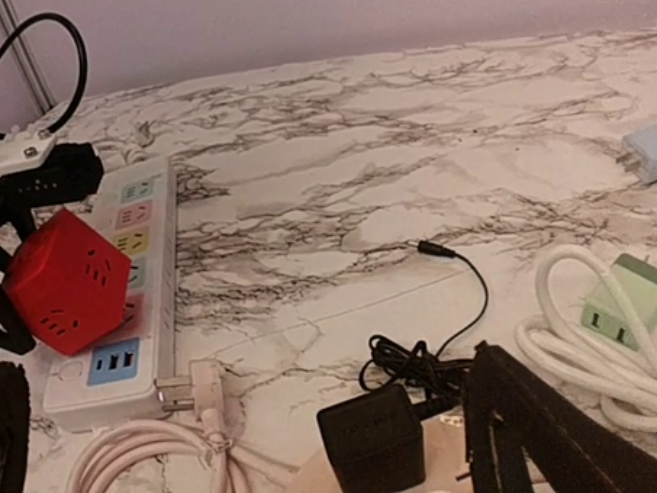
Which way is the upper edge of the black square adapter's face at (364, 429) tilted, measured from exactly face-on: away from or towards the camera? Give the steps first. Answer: Normal (right, down, forward): x=-0.23, y=-0.72, z=-0.65
Result: away
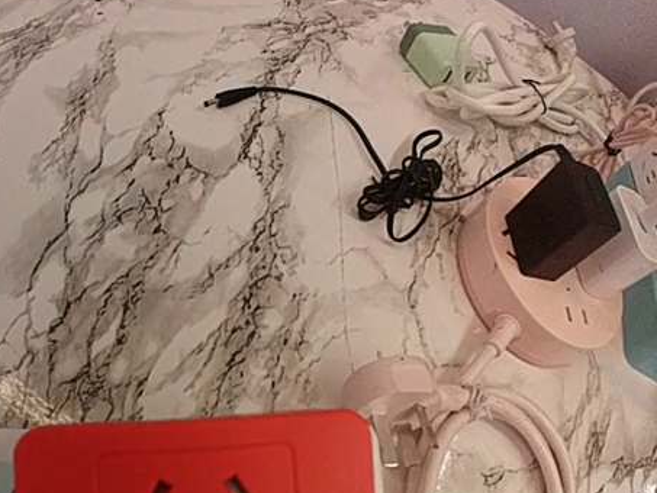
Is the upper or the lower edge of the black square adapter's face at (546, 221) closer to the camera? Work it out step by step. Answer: Normal (right, down, forward): x=-0.85, y=-0.09, z=-0.51
Result: lower
